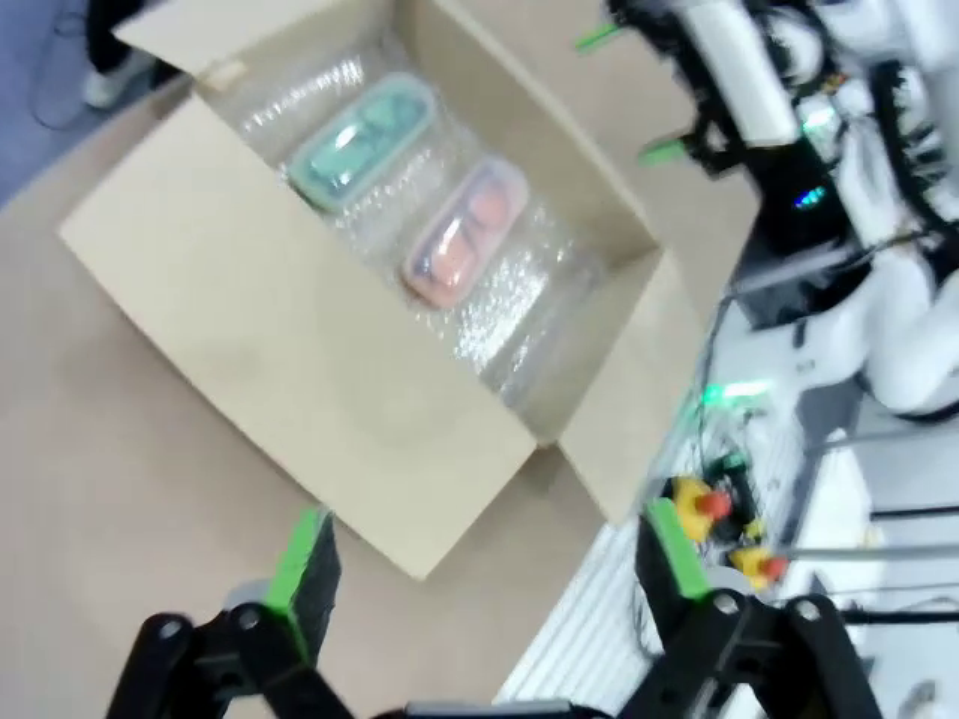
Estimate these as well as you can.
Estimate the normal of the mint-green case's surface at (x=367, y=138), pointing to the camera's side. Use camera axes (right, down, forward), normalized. (0.46, -0.16, -0.87)
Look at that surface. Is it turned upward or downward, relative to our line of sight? Upward.
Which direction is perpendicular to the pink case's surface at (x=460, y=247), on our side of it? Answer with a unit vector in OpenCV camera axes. (0.50, -0.14, -0.86)
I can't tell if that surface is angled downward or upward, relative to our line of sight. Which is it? Upward.
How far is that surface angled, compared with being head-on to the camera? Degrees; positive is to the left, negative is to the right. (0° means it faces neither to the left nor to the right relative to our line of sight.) -29
